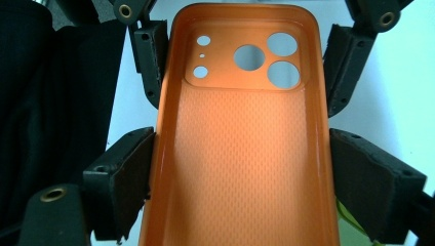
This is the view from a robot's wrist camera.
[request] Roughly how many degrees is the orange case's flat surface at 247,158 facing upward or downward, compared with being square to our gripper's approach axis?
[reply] 34 degrees up
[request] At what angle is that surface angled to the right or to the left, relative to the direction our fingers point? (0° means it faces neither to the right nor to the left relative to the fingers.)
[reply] 3 degrees left
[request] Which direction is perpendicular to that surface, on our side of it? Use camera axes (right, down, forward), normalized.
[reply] x=-0.04, y=-0.28, z=-0.96
